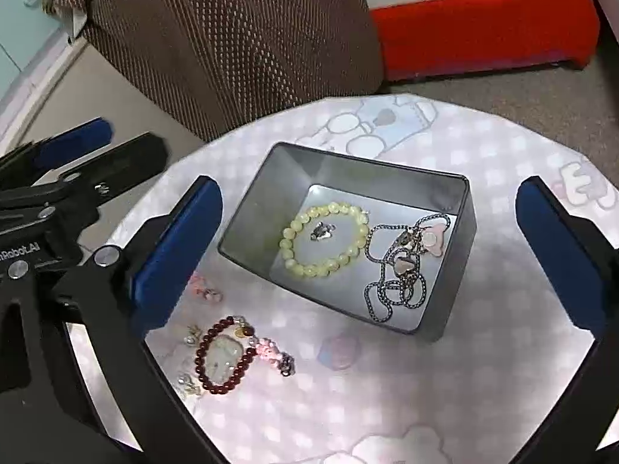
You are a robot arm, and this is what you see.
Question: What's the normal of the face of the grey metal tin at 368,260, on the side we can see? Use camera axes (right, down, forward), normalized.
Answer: (-0.44, -0.33, -0.84)

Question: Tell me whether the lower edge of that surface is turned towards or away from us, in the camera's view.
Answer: Towards.

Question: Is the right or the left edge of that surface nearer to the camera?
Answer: Right.

